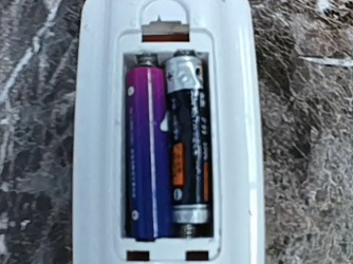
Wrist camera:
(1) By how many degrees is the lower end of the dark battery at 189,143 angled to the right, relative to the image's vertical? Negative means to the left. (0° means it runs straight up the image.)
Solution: 2
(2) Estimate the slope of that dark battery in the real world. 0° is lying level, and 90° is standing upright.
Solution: 6°
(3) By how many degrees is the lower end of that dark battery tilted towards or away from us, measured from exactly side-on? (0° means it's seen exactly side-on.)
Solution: Towards us by 9°
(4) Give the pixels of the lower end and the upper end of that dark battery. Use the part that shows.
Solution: 193,236 and 185,51
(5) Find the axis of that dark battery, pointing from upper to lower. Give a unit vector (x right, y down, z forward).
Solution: x=0.04, y=0.98, z=-0.18
